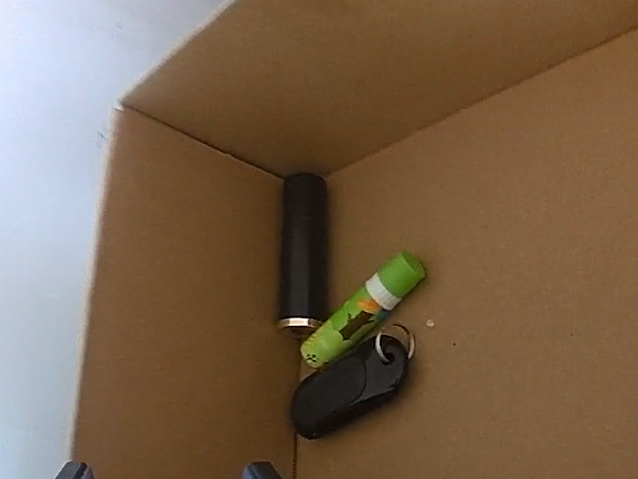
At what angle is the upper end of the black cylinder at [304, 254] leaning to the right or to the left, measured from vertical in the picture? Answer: right by 2 deg
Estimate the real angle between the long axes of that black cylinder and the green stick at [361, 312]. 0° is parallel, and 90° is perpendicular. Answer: 60 deg
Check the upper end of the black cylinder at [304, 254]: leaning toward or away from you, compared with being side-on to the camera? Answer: away
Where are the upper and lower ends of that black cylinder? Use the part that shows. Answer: [306, 172] and [301, 336]
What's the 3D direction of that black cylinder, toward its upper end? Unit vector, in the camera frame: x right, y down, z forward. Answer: (0.02, -0.91, 0.42)
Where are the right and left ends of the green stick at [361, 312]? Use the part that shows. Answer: [417, 258] and [305, 365]
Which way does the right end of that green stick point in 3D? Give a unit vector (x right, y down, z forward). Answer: (0.65, -0.69, -0.32)
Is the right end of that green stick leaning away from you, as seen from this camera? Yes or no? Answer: no
